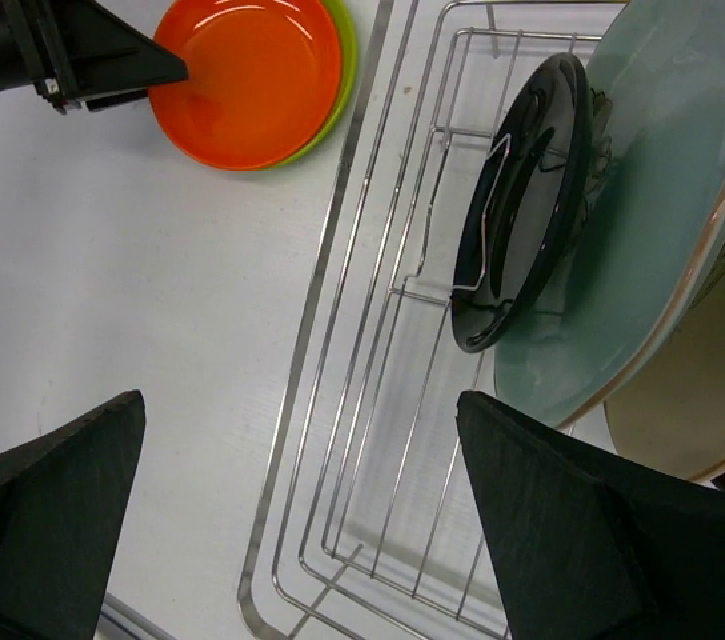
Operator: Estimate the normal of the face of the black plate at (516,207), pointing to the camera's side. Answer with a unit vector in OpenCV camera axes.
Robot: (-0.96, -0.24, -0.16)
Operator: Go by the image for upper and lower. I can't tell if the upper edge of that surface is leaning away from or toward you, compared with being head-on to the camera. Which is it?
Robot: Away
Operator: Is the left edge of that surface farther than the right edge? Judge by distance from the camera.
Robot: Yes
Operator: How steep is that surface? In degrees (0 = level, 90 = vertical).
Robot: 61°
